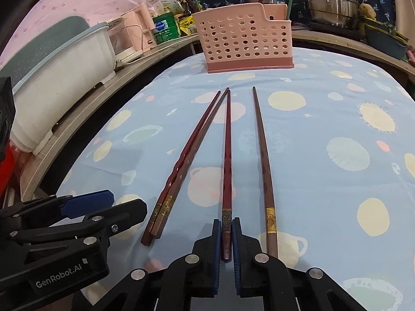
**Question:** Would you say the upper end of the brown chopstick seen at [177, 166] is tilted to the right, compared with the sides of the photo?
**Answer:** yep

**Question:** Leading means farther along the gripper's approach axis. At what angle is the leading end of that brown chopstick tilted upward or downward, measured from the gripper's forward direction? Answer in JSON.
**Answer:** {"direction": "up", "degrees": 43}

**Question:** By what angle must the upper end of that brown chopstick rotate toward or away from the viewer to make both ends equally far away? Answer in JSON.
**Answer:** {"turn": "toward", "degrees": 38}

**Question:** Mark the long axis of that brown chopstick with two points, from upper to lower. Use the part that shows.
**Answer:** [220, 91] and [142, 244]

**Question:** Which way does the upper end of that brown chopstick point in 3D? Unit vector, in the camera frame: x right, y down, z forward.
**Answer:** x=0.32, y=-0.74, z=0.60

